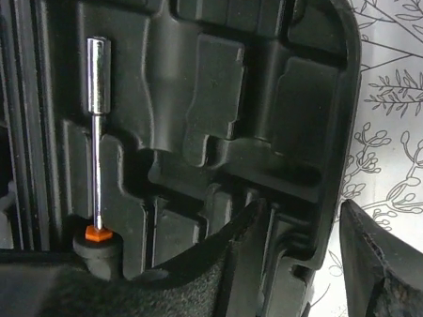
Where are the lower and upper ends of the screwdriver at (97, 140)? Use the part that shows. (96, 242) and (99, 37)
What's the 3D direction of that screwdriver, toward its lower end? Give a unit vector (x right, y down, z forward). [-0.10, 0.94, 0.32]
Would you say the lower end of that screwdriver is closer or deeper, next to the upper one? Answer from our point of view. Deeper.
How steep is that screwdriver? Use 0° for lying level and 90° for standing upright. 5°.
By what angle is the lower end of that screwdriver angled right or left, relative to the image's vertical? 1° left.
